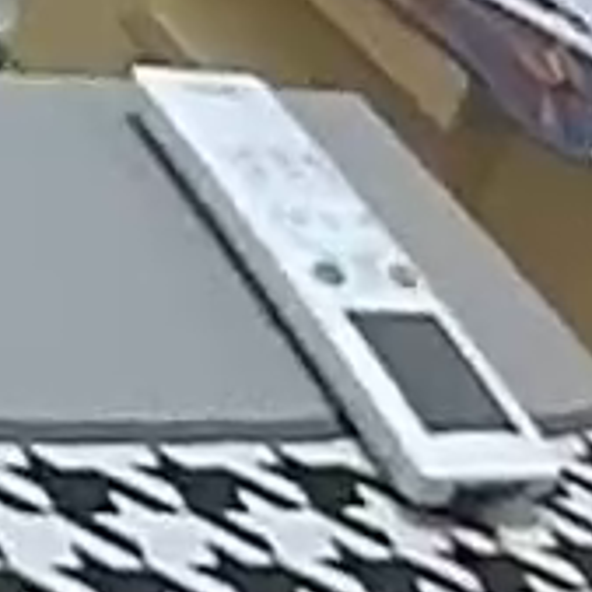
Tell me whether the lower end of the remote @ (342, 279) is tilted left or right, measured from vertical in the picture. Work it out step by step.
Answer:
Ends: lower (512, 518); upper (160, 46)
Result: Right
